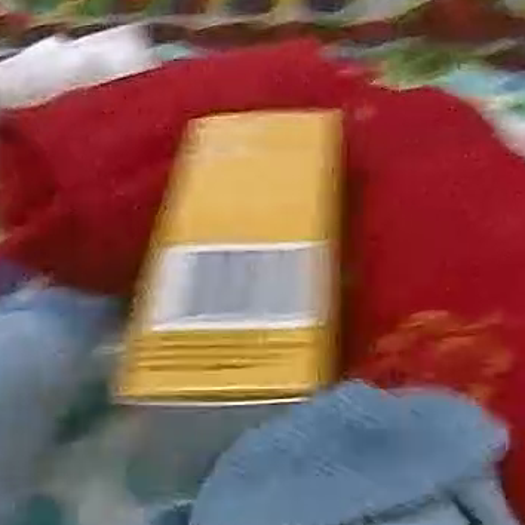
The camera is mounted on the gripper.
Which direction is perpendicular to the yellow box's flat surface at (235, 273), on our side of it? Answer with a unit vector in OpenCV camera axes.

x=-0.10, y=-0.78, z=-0.61

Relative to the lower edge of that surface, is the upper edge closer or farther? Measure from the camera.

farther

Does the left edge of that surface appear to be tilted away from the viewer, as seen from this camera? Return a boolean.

true

